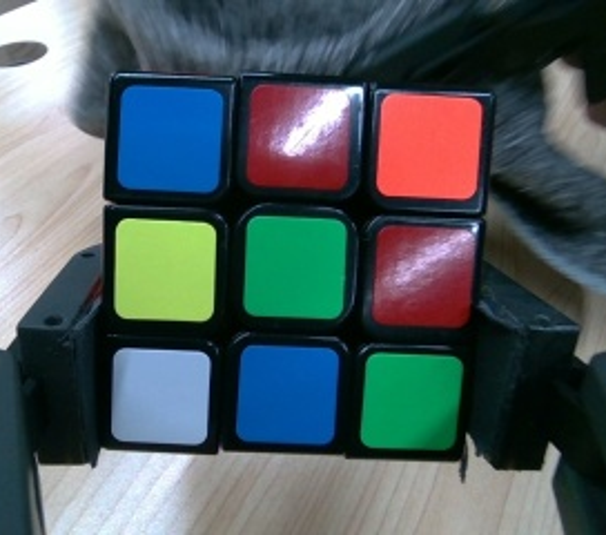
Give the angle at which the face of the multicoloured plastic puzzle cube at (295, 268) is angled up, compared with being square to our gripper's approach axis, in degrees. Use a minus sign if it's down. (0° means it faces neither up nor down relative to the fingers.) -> 14
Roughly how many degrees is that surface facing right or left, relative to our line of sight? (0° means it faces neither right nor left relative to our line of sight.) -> 7 deg right
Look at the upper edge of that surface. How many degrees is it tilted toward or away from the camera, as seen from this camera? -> 4 deg toward the camera
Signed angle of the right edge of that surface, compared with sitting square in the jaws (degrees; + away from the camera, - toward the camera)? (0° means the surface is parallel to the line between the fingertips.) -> -2
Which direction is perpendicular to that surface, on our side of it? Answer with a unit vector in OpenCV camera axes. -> x=0.14, y=0.07, z=-0.99
